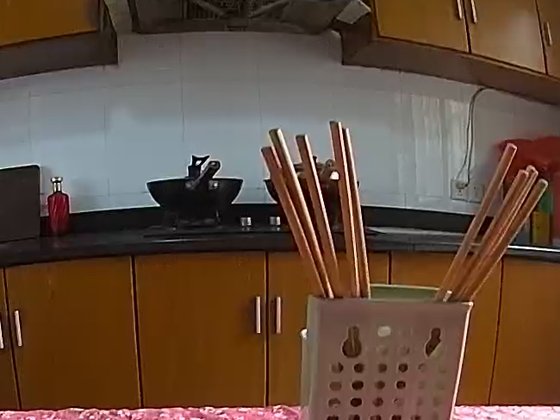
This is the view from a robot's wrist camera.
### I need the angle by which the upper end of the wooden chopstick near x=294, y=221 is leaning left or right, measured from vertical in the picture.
21 deg left.

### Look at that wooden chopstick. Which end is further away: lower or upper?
Lower.

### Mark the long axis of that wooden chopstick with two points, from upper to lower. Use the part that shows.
x=264, y=146 and x=322, y=297

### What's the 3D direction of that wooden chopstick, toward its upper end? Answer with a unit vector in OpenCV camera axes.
[-0.33, -0.86, -0.39]

